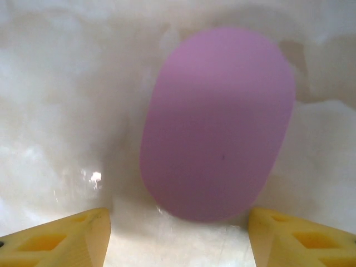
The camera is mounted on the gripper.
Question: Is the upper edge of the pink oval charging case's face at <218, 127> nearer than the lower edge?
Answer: yes

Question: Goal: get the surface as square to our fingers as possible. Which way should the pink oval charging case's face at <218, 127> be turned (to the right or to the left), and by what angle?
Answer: turn it right by 6°

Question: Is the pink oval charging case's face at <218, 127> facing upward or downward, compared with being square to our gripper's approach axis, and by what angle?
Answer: up by 14°

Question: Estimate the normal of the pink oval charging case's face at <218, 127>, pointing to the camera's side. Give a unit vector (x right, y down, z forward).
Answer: [-0.09, 0.20, -0.98]

